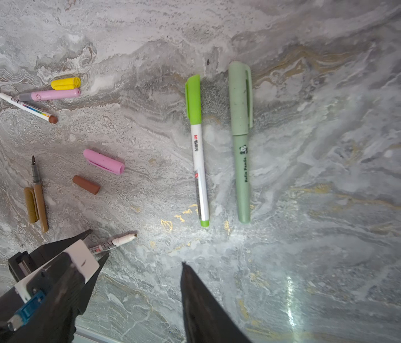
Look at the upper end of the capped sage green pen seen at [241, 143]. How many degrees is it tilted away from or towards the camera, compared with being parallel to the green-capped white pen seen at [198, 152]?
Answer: 0°
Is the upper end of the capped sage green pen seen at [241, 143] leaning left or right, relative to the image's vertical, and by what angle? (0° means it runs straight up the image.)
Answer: 1° left
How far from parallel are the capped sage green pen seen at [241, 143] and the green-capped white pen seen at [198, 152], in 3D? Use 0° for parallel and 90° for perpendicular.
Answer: 2°
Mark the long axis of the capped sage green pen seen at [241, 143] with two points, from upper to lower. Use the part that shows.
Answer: [239, 59] and [243, 223]
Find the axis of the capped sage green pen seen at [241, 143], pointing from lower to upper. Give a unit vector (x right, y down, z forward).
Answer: (-0.05, -0.97, -0.23)
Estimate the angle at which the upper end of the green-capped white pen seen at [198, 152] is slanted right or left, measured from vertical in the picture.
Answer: 5° left
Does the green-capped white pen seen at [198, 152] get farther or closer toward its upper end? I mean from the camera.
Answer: Closer
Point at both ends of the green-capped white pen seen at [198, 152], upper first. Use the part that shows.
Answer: [190, 76] and [205, 227]
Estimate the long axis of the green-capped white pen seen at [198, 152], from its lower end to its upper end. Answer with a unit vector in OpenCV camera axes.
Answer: (-0.09, -0.97, -0.22)
